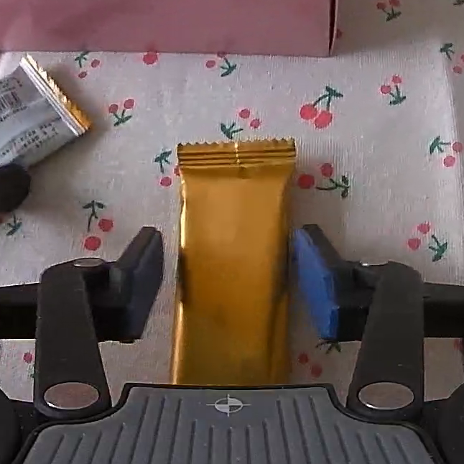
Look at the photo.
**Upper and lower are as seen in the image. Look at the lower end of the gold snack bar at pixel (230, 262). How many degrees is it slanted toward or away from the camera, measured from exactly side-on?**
14° toward the camera.

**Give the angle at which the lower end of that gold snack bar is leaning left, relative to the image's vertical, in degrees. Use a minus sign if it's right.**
3

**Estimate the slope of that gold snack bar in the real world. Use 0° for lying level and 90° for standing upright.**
1°.

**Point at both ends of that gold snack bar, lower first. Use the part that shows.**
(225, 387) and (236, 137)

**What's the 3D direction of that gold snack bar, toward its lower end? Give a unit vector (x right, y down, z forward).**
[-0.04, 0.96, -0.28]

